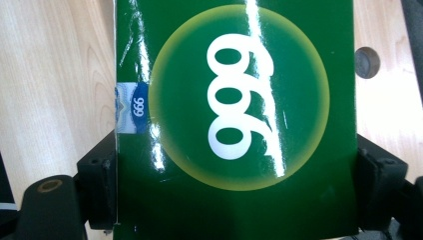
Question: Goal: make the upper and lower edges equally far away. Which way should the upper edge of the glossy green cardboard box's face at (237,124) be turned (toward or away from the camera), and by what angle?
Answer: turn it away from the camera by 4°

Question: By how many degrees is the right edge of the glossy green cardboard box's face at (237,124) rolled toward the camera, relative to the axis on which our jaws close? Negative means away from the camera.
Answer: -1

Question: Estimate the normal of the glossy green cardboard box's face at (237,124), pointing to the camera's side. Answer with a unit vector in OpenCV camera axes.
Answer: (0.02, 0.05, -1.00)

